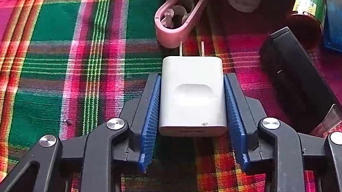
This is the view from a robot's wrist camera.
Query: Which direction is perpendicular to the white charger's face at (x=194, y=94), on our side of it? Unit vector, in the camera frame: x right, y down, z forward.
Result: x=-0.05, y=-0.37, z=-0.93
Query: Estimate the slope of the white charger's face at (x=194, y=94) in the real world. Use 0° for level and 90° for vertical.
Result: 4 degrees.
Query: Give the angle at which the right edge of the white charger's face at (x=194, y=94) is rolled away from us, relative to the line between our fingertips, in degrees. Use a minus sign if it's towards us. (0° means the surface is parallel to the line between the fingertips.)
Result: 0
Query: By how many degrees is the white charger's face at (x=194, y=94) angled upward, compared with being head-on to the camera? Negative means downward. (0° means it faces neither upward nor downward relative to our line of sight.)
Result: 22
